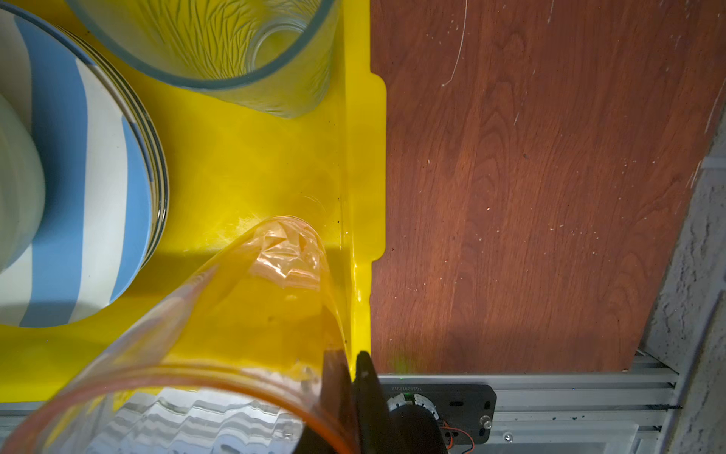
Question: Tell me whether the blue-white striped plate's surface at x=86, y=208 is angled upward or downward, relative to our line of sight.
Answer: down

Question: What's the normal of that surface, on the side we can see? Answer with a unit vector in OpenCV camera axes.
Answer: (0.05, 0.25, -0.97)

